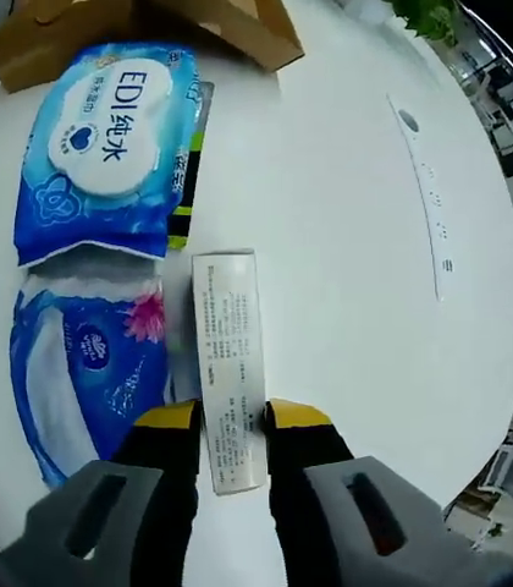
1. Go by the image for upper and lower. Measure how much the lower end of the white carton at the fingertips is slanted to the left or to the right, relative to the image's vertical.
to the right by 5 degrees
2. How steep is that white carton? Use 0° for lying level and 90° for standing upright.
8 degrees
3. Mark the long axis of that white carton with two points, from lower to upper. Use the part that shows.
240,493 and 221,253
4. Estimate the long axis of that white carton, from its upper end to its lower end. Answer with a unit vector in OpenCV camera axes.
x=0.09, y=0.98, z=-0.17
